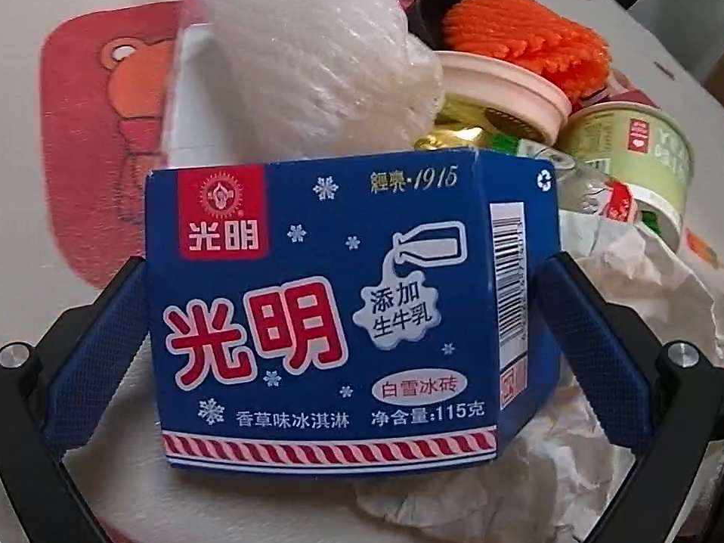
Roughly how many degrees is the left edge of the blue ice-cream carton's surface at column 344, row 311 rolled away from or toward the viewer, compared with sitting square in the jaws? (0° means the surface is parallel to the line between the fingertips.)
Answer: 8° away.
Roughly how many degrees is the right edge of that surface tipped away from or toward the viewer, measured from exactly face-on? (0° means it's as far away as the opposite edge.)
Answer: 7° toward.
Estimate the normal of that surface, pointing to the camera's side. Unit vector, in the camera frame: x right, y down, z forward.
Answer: (-0.08, 0.06, -0.99)
